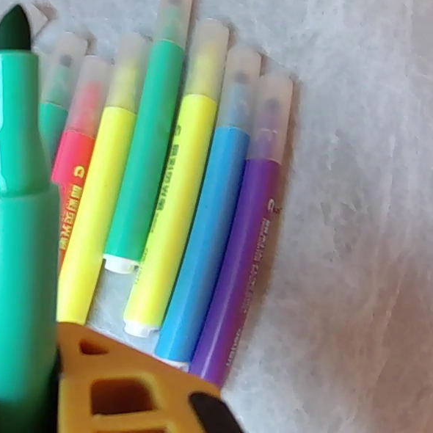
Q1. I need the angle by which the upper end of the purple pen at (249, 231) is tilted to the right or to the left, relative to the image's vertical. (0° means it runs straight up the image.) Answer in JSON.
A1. {"direction": "right", "degrees": 13}

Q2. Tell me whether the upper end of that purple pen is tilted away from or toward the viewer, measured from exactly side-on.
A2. Away.

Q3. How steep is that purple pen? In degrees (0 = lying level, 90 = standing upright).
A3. 1°.

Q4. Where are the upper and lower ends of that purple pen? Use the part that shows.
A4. (276, 73) and (202, 383)

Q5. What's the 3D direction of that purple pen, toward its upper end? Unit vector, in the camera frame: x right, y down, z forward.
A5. [0.21, -0.97, 0.15]

